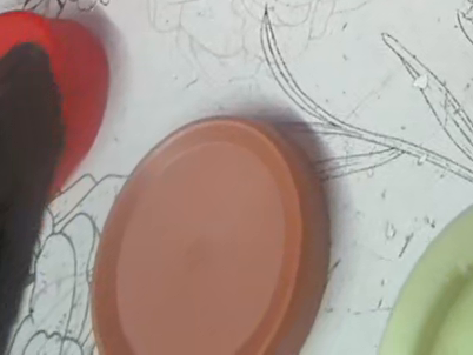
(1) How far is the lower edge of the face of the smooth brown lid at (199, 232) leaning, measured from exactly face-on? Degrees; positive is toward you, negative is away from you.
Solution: 8
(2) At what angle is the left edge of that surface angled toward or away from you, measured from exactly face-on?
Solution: Away by 26°.
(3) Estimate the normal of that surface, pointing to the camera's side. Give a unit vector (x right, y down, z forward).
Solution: x=-0.41, y=-0.15, z=-0.90
